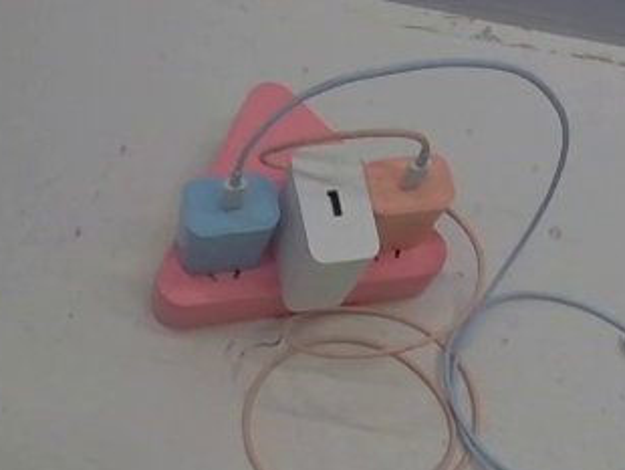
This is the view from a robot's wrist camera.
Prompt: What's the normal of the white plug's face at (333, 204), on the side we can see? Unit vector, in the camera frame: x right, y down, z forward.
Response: x=0.24, y=-0.48, z=-0.84

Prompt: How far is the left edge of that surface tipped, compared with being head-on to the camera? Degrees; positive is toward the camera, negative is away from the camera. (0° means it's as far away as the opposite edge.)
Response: 18

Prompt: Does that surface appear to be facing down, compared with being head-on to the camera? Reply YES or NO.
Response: NO

